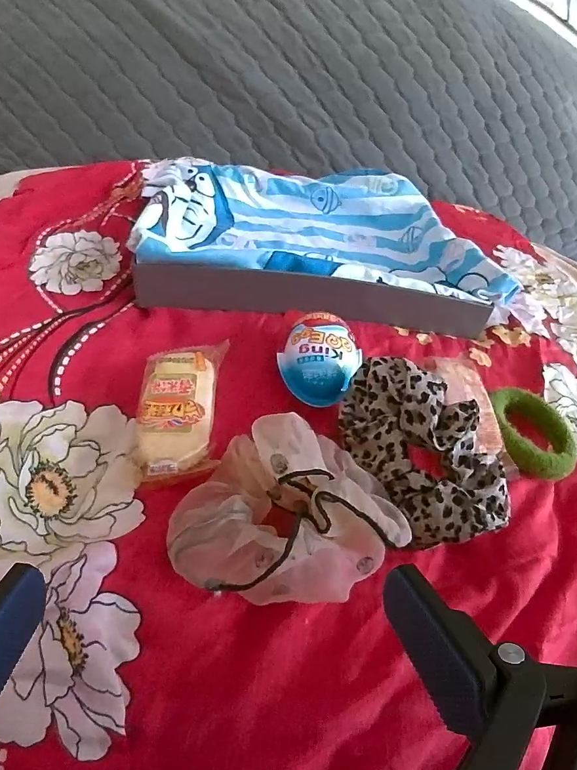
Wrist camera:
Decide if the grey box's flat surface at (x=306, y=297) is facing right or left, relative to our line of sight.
right
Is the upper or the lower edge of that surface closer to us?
the upper edge
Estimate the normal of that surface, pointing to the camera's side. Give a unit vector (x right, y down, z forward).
(0.09, 0.69, -0.71)
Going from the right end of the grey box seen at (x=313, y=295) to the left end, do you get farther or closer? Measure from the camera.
closer
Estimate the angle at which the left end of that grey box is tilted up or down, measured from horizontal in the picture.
up by 7 degrees
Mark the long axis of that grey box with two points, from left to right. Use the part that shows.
(x=132, y=285) and (x=490, y=327)
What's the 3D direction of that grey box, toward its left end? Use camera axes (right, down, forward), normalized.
(-0.98, -0.06, -0.19)
